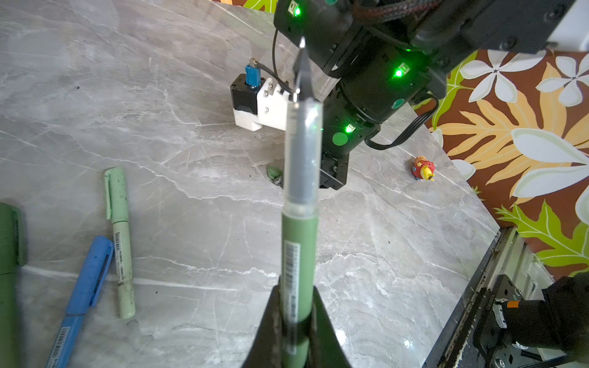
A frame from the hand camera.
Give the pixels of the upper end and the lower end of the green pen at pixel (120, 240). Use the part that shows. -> (112, 167) and (129, 317)
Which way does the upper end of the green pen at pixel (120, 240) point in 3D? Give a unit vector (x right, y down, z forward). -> (-0.35, -0.90, 0.27)
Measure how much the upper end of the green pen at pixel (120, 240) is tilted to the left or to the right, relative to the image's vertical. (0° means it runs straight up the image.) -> To the left by 6 degrees
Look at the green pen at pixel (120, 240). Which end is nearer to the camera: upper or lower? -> The lower end
